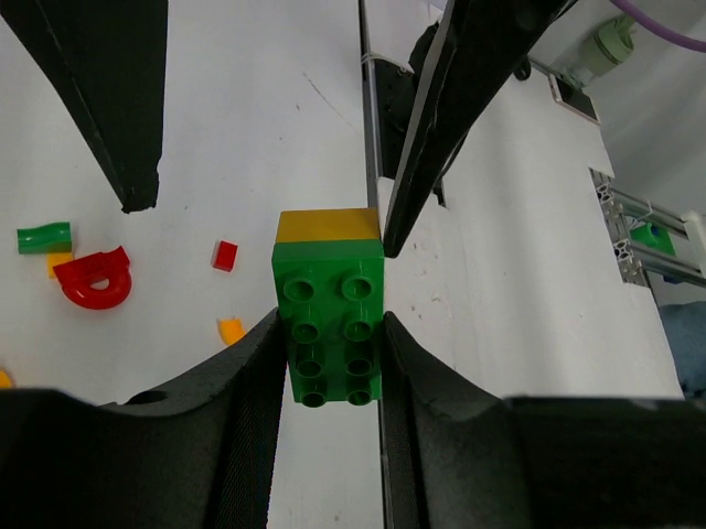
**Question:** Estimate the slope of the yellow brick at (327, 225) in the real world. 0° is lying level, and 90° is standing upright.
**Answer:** 30 degrees.

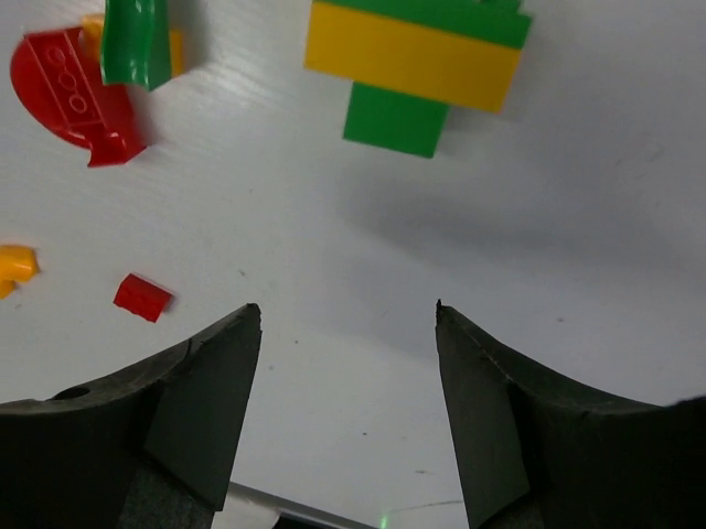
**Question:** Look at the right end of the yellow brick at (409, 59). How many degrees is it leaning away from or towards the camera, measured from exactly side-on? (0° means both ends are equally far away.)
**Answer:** Away by 4 degrees.

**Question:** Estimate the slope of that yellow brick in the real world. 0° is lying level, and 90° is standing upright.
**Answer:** 0 degrees.

